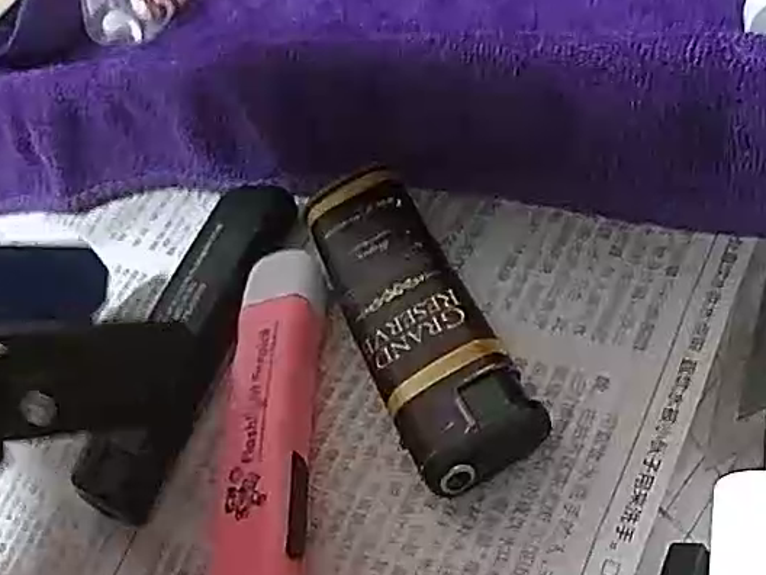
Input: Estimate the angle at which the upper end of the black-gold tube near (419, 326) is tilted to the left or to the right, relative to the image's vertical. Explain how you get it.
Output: Ends: upper (349, 177); lower (497, 472)
Result: 27° to the left
